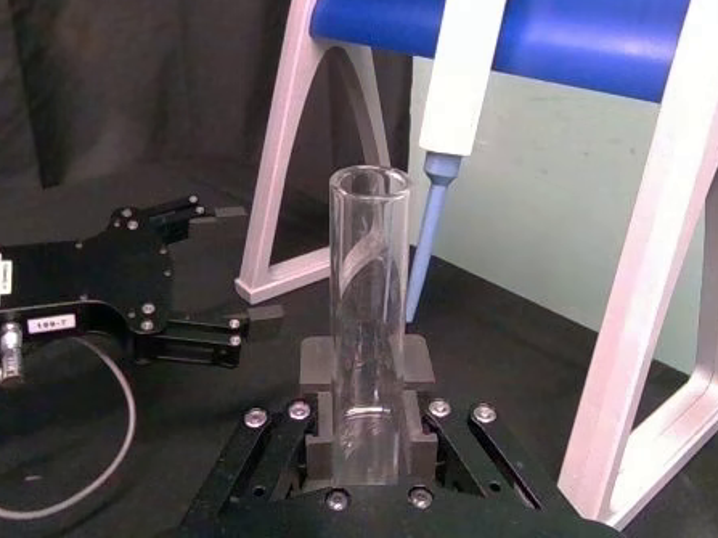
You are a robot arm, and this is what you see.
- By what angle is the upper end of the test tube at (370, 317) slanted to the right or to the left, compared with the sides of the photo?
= Right by 2 deg.
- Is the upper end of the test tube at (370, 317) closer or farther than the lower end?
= Closer.
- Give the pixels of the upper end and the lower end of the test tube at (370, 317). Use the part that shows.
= (376, 166) and (363, 486)
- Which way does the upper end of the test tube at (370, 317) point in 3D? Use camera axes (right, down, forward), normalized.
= [0.03, -0.89, -0.45]
